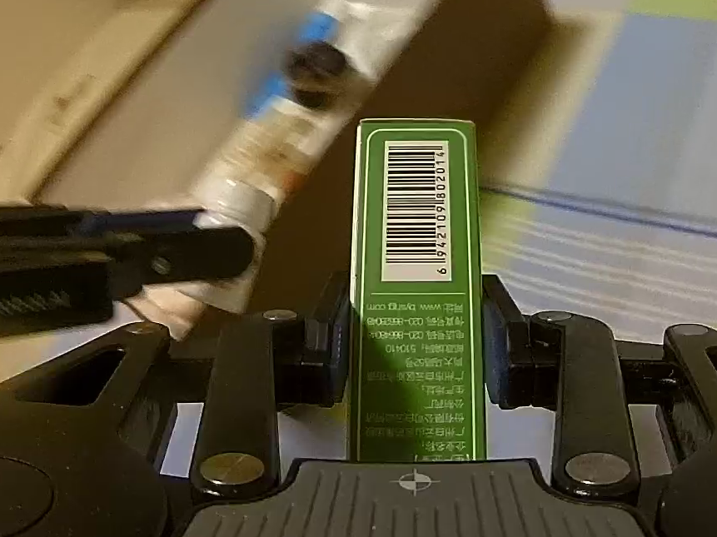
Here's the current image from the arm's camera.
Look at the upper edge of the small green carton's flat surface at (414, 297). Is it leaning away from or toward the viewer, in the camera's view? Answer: away
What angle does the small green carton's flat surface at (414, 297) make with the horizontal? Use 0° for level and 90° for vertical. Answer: 24 degrees
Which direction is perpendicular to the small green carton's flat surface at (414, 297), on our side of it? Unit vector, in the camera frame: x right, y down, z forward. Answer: x=-0.11, y=-0.32, z=-0.94
